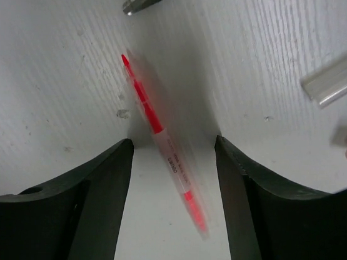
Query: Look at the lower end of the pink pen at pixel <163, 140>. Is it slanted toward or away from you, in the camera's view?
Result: away
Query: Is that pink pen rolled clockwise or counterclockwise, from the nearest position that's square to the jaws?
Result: CCW
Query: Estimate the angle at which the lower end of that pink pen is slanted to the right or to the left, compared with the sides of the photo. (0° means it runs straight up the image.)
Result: right by 25°
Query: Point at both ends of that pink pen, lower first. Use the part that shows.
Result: <205, 231> and <123, 54>
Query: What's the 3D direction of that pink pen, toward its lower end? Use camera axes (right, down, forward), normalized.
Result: [0.35, 0.81, 0.47]
